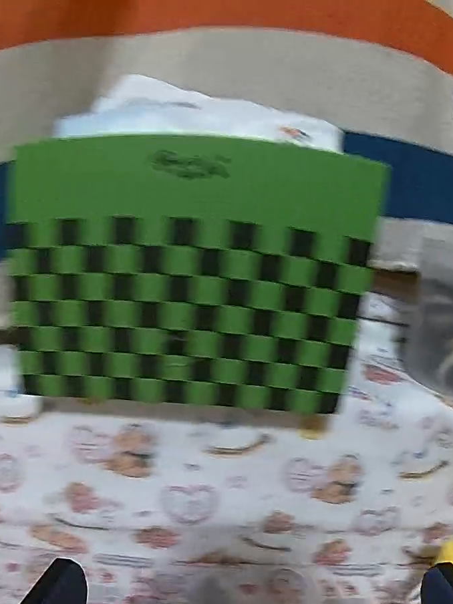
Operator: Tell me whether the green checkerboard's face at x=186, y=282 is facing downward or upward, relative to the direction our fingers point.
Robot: down
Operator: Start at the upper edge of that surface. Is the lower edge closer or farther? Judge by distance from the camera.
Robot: farther
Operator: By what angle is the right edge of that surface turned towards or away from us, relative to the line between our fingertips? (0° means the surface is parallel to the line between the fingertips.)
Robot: away by 3 degrees
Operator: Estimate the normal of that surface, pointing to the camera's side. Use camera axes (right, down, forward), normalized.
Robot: (0.00, 0.23, -0.97)
